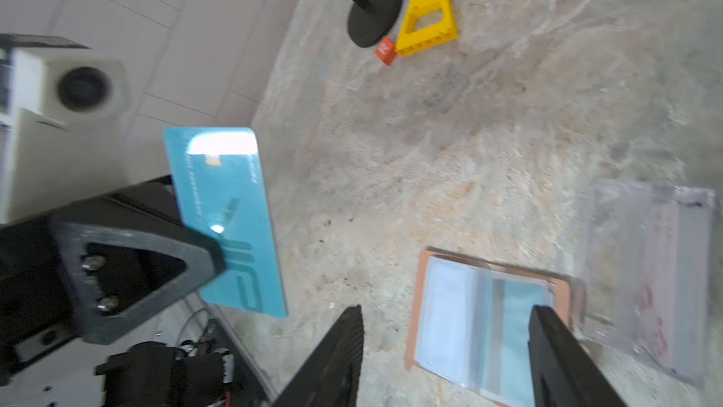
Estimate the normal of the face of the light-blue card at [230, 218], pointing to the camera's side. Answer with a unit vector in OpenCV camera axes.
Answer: x=-0.40, y=0.38, z=-0.83
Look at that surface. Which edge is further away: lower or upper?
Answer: the lower edge
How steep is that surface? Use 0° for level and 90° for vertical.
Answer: 39°
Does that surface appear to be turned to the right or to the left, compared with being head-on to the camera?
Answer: to the left
